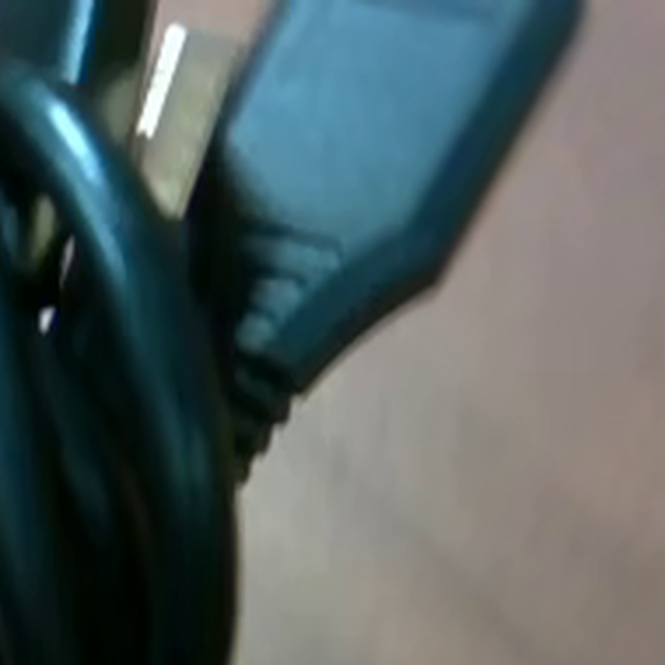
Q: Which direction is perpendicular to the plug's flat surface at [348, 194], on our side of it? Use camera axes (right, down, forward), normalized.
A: [-0.15, -0.12, -0.98]
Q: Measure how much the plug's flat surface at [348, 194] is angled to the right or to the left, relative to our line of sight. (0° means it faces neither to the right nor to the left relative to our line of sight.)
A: 9 deg left
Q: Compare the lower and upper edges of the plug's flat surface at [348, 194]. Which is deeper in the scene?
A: upper
